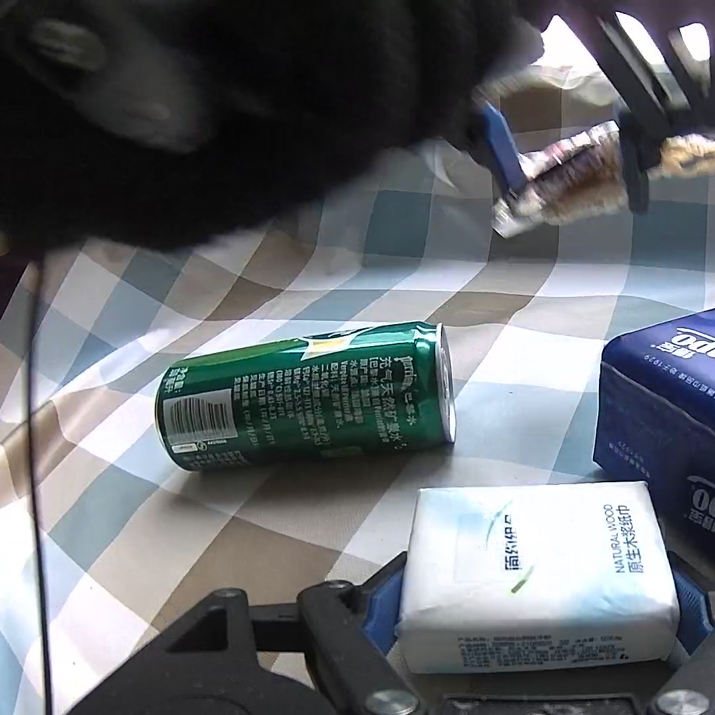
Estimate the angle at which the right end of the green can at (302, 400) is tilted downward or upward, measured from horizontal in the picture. Up by 7 degrees.
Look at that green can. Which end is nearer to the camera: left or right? Right.
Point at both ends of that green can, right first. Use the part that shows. (453, 383) and (154, 421)
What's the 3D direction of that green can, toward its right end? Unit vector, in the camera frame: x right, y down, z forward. x=0.97, y=-0.11, z=-0.23
